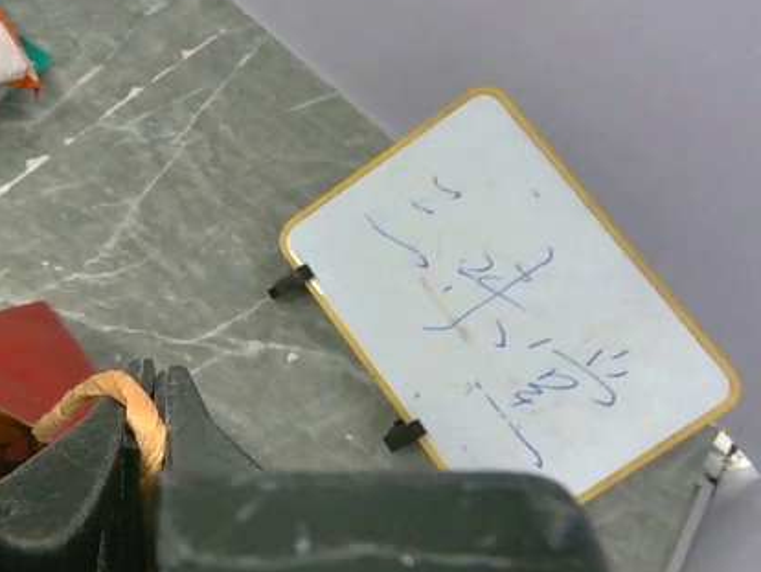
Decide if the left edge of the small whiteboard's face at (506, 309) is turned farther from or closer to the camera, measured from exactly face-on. closer
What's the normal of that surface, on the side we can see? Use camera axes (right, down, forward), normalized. [0.08, -0.08, -0.99]
